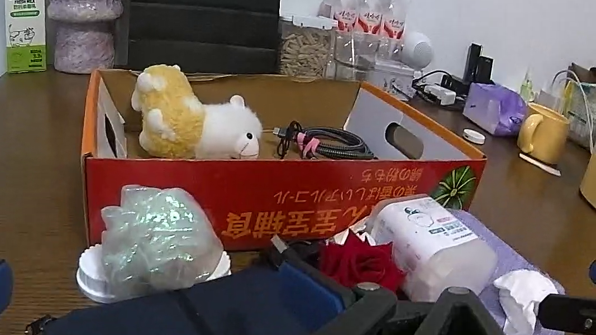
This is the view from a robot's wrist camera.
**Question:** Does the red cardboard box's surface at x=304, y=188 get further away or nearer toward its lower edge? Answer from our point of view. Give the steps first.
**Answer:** Normal (right, down, forward): (0.38, 0.48, -0.79)
Result: Further away

